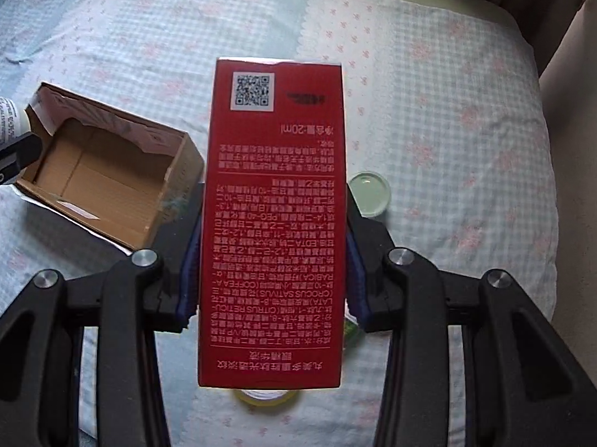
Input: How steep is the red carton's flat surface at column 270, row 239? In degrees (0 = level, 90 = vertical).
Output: 12°
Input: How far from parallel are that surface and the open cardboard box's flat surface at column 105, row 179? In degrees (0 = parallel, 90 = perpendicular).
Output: 10°
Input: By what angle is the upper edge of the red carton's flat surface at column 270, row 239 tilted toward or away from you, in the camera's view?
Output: toward by 3°
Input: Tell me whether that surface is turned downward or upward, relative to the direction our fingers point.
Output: up
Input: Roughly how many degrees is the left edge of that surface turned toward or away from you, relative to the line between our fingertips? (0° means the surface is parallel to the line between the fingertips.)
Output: 0°
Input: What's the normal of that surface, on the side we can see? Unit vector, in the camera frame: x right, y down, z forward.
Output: x=0.09, y=0.00, z=-1.00
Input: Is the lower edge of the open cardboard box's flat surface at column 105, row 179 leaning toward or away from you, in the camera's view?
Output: toward
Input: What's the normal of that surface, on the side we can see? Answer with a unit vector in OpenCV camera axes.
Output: x=0.03, y=-0.18, z=-0.98
